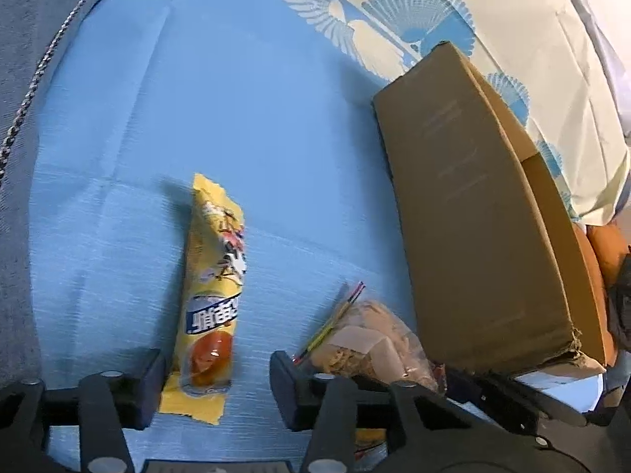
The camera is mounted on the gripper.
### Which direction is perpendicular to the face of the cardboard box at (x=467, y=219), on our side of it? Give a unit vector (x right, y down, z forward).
[-0.77, -0.28, -0.57]

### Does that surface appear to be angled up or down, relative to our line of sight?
Up

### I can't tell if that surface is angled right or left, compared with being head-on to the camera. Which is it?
Left

